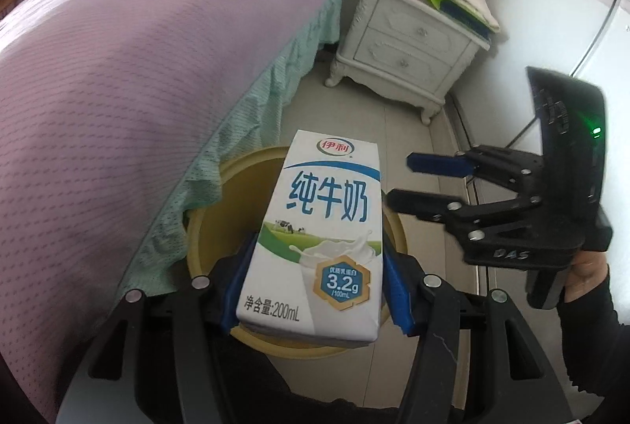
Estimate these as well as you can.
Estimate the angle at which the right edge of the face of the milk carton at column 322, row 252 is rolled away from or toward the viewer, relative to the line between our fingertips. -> Away by 6 degrees.
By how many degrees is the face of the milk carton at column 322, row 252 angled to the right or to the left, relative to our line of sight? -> Right by 8 degrees.
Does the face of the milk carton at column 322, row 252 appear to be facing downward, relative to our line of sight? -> No.
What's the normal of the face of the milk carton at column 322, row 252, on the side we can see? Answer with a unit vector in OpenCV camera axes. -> [0.11, -0.58, -0.80]
